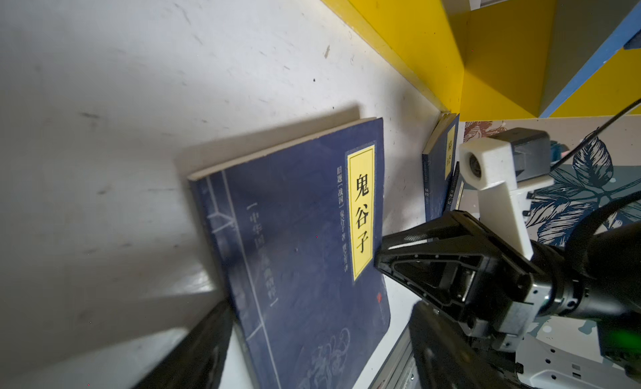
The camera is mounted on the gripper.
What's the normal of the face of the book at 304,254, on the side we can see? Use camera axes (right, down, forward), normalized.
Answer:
(0.76, 0.17, -0.63)
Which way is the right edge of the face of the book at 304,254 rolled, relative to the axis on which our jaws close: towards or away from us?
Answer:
away
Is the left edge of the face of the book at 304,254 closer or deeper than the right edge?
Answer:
closer
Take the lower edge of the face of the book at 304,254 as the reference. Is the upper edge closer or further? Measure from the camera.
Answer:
closer
